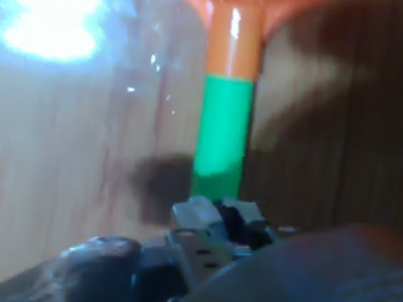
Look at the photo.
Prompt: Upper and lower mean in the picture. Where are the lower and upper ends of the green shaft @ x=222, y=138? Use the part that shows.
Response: x=214, y=200 and x=229, y=77

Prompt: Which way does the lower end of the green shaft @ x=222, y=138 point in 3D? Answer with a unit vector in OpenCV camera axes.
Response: [-0.12, 0.97, 0.23]

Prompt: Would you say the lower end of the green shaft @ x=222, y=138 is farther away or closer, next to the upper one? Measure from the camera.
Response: farther away

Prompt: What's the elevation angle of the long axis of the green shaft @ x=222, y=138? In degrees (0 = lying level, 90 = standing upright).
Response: 0°

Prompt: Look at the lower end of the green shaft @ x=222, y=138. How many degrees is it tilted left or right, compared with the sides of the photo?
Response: 7° left

